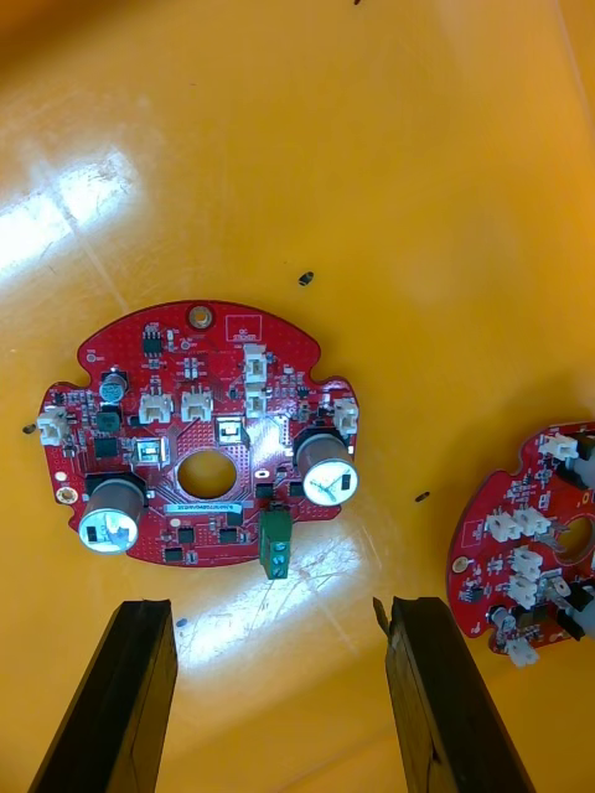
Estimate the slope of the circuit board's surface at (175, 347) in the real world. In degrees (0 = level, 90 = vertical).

8°.

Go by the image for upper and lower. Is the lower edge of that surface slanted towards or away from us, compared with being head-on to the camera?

Away.

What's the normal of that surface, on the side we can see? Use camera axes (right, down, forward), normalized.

(0.14, 0.41, -0.90)

